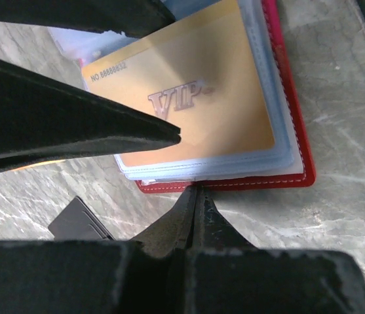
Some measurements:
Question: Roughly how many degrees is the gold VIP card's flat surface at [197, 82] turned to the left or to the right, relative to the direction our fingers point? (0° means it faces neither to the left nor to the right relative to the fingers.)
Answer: 24 deg left.

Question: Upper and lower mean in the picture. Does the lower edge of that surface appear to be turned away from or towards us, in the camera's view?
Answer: Away.

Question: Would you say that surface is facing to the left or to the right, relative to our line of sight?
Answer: Left.

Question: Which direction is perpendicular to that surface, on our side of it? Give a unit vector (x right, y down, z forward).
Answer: (-0.47, 0.44, -0.76)

